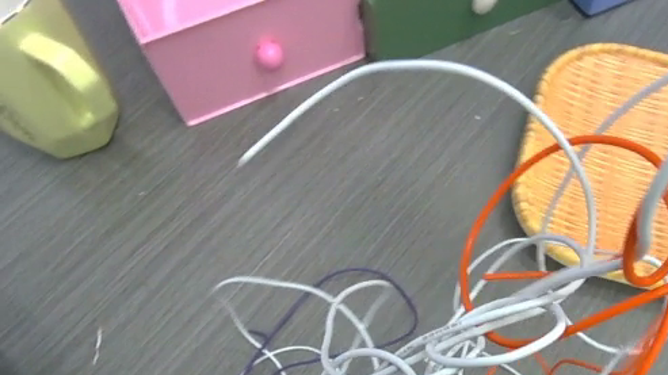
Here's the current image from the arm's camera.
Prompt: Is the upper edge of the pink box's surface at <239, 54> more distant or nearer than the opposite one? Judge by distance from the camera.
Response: nearer

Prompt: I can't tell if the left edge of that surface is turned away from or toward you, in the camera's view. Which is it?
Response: toward

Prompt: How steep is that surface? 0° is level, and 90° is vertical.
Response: 88 deg

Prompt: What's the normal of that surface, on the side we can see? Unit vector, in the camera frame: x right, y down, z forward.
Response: [0.42, 0.73, -0.53]

